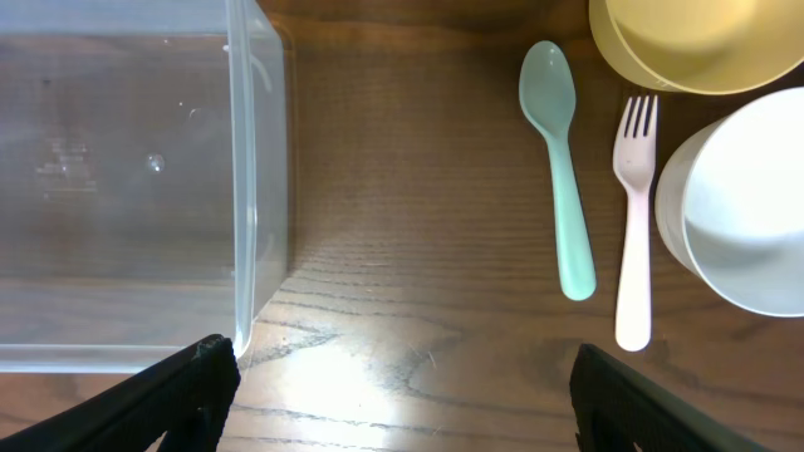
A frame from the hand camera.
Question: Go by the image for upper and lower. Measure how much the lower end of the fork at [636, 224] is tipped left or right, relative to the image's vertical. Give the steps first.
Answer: Ends: lower [634, 351]; upper [637, 97]
Result: left by 1 degree

